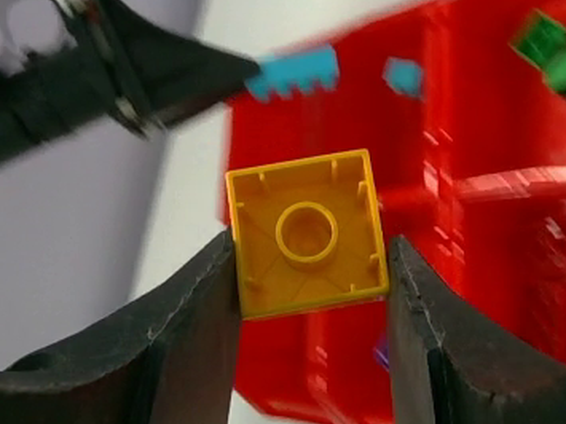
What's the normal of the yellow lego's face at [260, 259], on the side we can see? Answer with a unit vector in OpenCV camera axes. x=-0.03, y=-0.27, z=-0.96
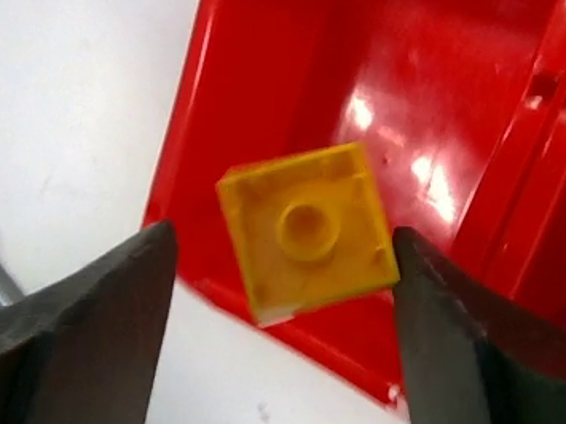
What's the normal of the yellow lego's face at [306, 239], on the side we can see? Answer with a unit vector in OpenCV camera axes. x=-0.13, y=0.01, z=-0.99
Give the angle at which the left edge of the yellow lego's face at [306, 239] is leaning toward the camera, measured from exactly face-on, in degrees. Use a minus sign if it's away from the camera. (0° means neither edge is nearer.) -5
